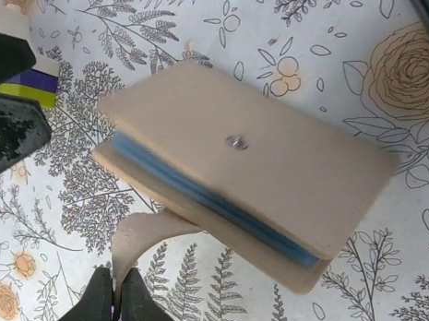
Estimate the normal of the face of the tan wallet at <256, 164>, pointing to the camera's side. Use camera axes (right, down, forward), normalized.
(0.28, -0.75, -0.60)
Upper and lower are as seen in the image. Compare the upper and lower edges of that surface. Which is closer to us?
lower
